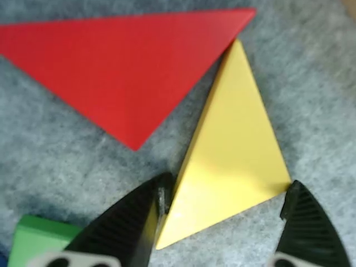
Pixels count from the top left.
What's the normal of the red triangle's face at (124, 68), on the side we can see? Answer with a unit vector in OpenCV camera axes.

(-0.02, 0.36, -0.93)

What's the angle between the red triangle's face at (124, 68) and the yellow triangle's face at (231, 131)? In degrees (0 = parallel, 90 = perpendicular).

7 degrees

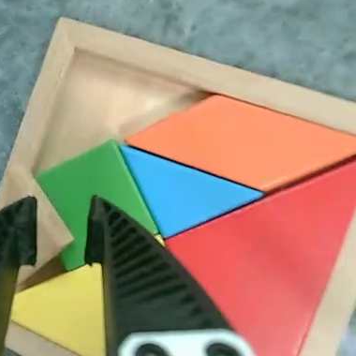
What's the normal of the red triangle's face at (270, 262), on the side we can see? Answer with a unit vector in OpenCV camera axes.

(0.00, 0.06, -1.00)

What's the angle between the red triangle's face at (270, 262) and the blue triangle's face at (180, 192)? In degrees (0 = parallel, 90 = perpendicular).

1 degree

